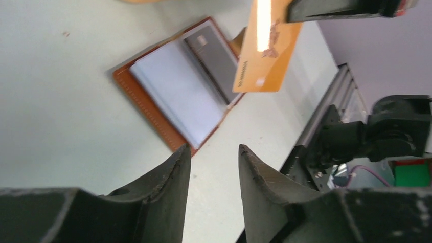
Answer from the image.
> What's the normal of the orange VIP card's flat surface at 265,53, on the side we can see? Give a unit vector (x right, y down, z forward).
x=0.37, y=0.54, z=-0.75
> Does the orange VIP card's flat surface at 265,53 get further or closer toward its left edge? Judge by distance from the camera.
closer
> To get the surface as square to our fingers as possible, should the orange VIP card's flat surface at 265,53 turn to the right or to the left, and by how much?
turn it left by 22 degrees
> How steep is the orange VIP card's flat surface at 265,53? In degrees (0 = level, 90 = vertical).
47 degrees
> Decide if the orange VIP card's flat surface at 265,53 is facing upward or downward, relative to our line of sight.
down
